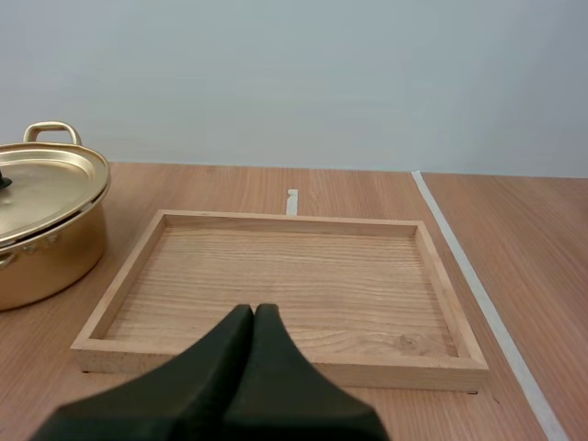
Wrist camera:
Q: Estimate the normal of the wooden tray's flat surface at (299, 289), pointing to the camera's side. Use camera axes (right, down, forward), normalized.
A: (0.02, -0.81, -0.58)
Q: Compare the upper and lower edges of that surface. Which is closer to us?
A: the lower edge
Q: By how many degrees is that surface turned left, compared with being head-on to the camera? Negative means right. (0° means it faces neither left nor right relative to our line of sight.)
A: -3
